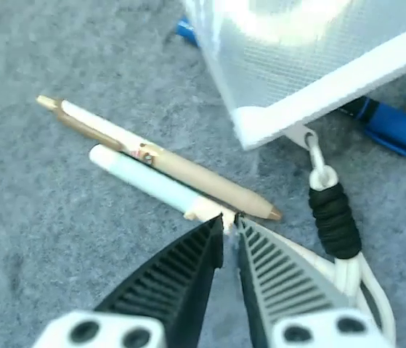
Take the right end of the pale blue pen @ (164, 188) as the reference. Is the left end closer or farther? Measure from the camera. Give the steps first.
Ends: left (91, 150); right (232, 224)
Axis, right to left (right, down, forward): (-0.86, -0.44, 0.26)
Result: farther
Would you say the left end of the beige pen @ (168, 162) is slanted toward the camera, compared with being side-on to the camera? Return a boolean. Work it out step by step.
Ends: left (37, 97); right (280, 218)
Axis, right to left (right, down, forward): (-0.88, -0.44, 0.20)
Result: false
